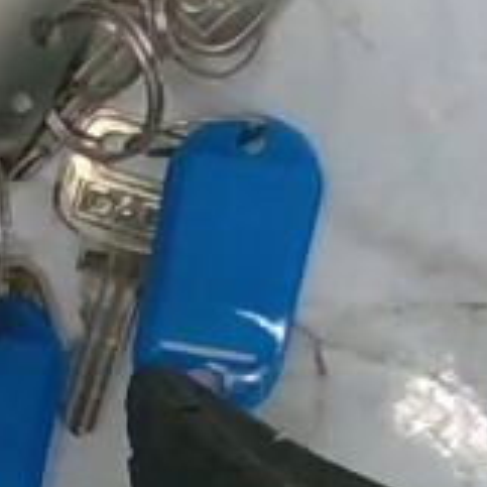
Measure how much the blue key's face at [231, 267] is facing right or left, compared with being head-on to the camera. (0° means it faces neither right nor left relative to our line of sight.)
1 deg right
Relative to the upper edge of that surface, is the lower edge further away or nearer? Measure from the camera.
further away
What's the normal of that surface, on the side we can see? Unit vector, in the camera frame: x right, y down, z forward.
x=0.03, y=0.31, z=-0.95
